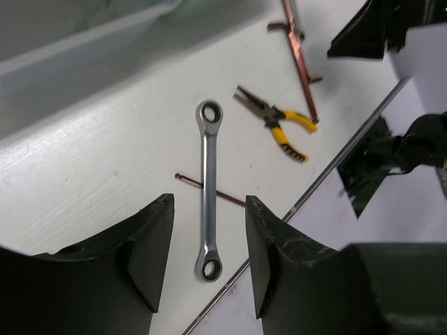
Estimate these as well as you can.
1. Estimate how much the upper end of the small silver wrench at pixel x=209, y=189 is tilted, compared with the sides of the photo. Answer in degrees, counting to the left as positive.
0
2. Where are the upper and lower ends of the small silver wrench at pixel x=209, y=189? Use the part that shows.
x=209, y=100 and x=209, y=281
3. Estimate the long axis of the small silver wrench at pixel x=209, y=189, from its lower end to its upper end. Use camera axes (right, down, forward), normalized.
(0.00, -1.00, 0.06)
